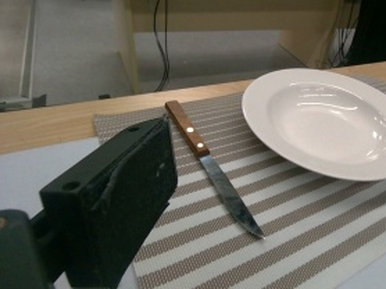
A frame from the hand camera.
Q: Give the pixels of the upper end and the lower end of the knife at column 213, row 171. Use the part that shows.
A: column 169, row 101 and column 258, row 241
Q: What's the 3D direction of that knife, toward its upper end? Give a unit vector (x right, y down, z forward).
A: (-0.38, -0.63, 0.68)
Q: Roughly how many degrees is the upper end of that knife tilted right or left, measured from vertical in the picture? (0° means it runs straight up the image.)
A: 33° left
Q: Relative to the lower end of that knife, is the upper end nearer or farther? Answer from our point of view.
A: farther
